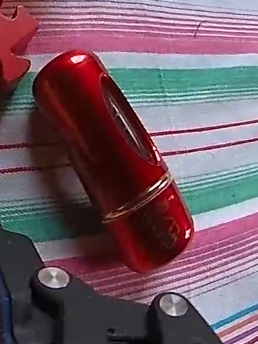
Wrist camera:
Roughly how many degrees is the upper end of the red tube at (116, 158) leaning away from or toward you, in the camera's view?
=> Toward me by 2°.
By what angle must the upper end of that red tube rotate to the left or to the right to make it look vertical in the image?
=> Turn it to the right by 28°.
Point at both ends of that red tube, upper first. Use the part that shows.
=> (56, 56) and (167, 262)
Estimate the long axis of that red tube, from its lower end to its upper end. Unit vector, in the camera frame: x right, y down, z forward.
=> [-0.49, -0.87, -0.08]
